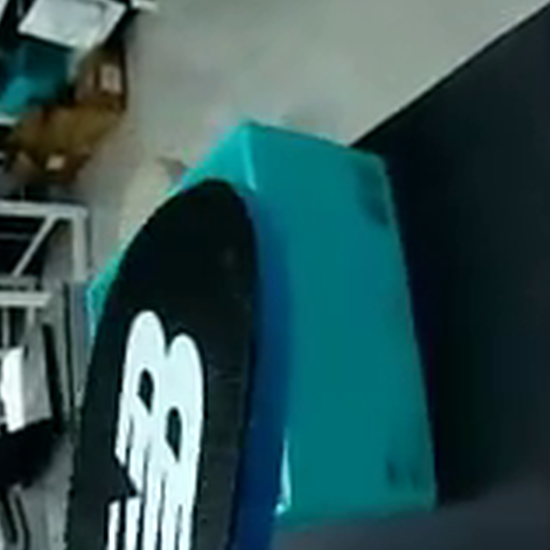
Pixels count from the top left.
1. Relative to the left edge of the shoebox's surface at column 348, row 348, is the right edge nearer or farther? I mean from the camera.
Farther
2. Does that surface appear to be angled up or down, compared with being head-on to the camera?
Up
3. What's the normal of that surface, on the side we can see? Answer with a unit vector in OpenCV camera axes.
[0.55, -0.36, -0.75]
